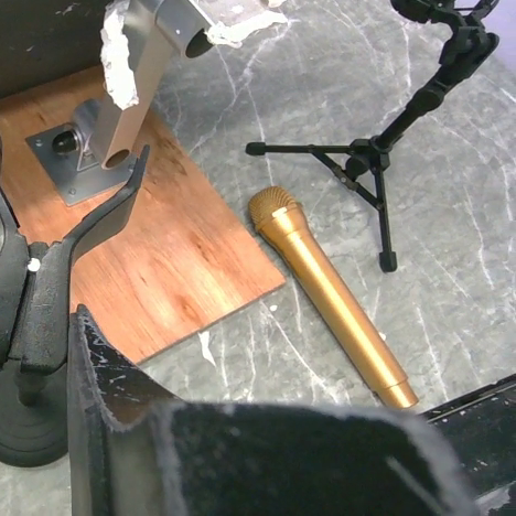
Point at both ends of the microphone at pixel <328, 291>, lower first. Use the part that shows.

<406, 407> and <261, 191>

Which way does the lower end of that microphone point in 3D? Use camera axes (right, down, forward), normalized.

x=0.50, y=0.86, z=-0.12

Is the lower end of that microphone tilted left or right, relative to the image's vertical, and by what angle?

34° right.

